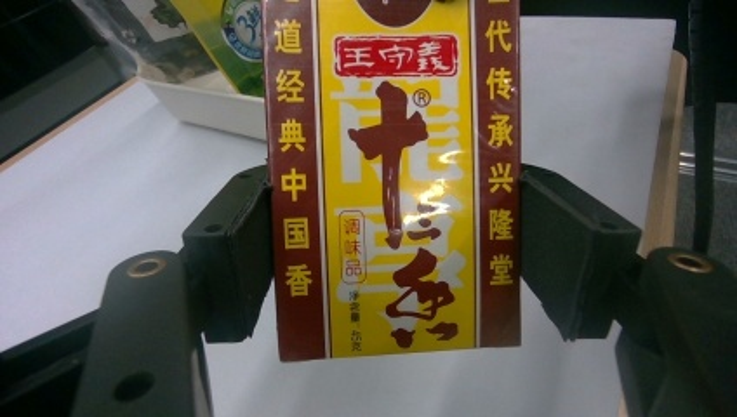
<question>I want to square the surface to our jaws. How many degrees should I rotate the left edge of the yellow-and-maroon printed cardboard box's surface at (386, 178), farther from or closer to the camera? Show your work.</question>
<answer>Normal (right, down, forward): x=0.04, y=0.04, z=-1.00
Line between the fingertips: x=1.00, y=0.01, z=0.00
Result: Turn it farther from the camera by 3 deg</answer>
